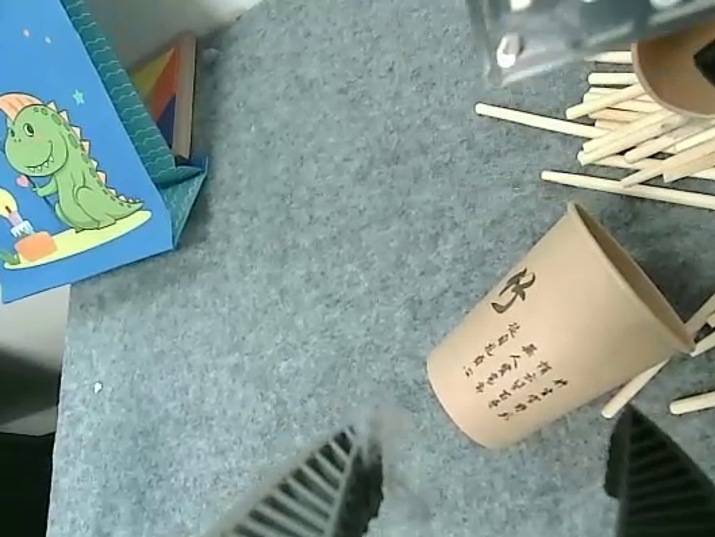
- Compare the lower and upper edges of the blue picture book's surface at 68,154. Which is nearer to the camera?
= The upper edge.
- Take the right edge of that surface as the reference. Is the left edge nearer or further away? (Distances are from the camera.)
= Further away.
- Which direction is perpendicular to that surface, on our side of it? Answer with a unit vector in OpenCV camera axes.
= x=-0.31, y=0.34, z=-0.89
